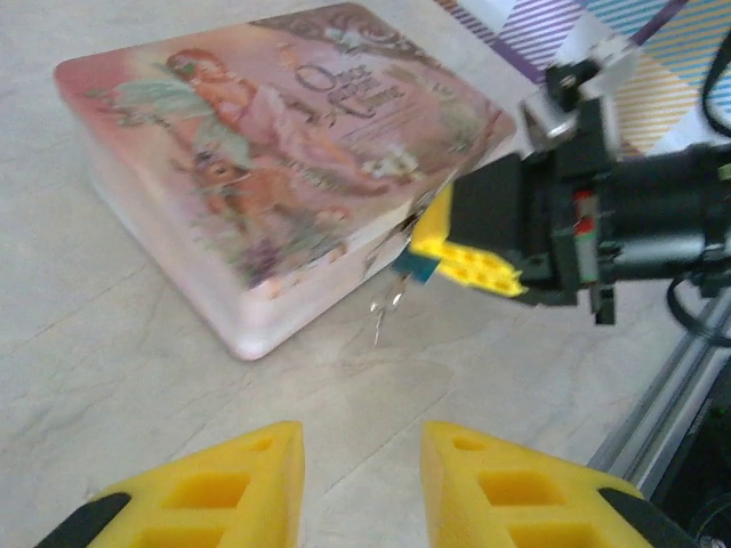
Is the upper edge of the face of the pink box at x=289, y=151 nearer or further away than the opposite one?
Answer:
further away
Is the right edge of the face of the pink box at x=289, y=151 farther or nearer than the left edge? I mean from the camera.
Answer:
farther
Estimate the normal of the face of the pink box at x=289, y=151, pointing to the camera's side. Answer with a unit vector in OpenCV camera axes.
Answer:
x=0.26, y=-0.55, z=-0.79
